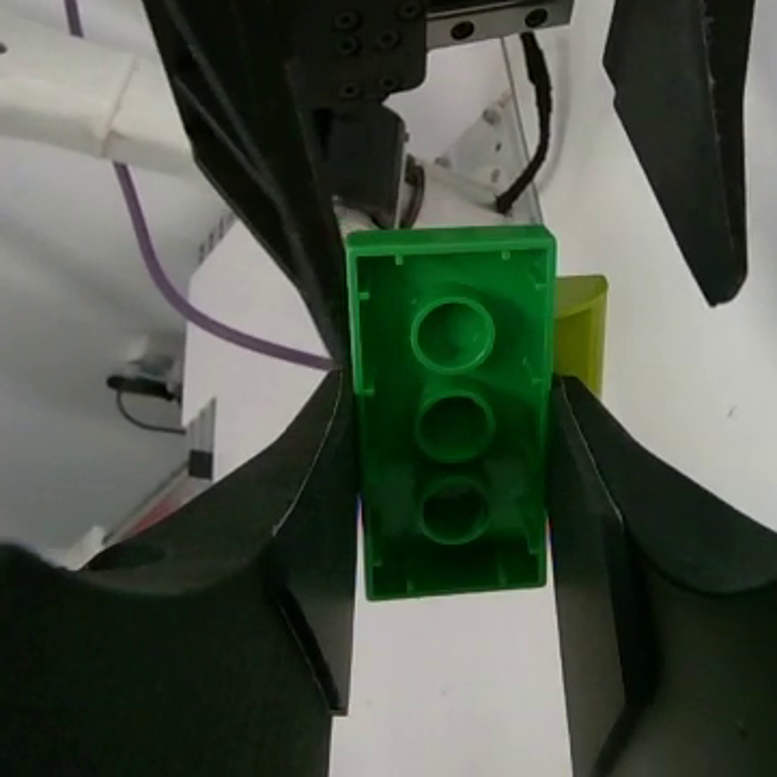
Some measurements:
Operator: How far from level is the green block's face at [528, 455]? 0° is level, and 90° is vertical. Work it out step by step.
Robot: Normal (right, down, forward): (-0.03, 0.29, -0.96)
Up: (-0.84, -0.20, -0.51)
Result: 63 degrees.
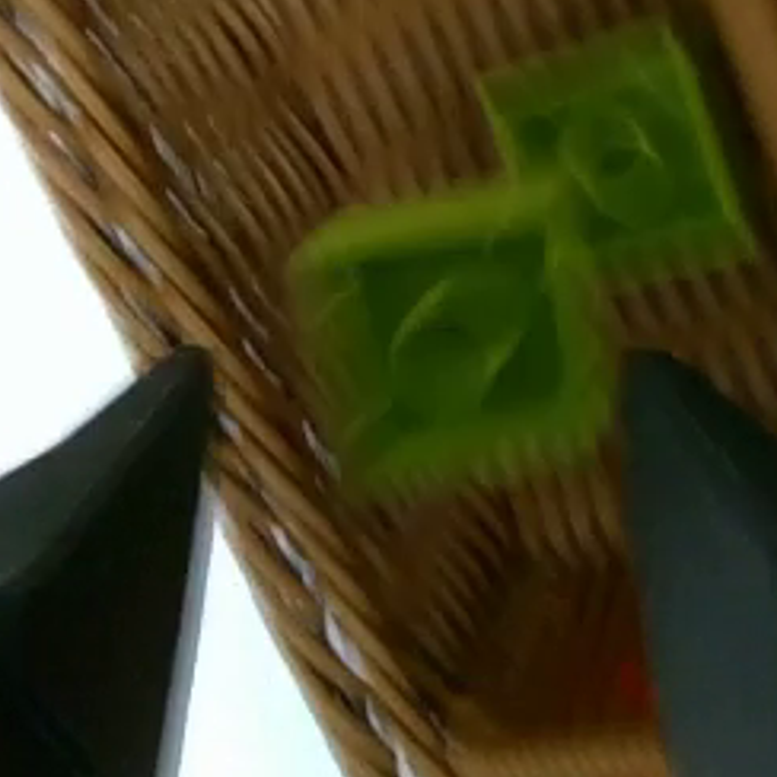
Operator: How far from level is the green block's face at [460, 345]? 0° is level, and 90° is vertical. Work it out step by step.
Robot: Normal (right, down, forward): (-0.42, 0.34, -0.84)
Up: (-0.41, 0.45, -0.79)
Result: 7 degrees.
